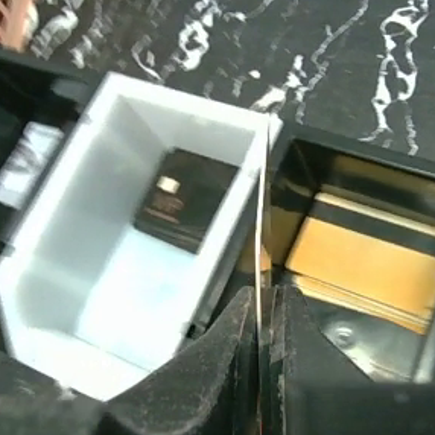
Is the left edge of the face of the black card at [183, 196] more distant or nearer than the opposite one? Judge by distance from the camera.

more distant

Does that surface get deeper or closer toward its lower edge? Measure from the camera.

closer

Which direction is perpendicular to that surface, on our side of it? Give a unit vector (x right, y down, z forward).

(-0.38, -0.28, -0.88)

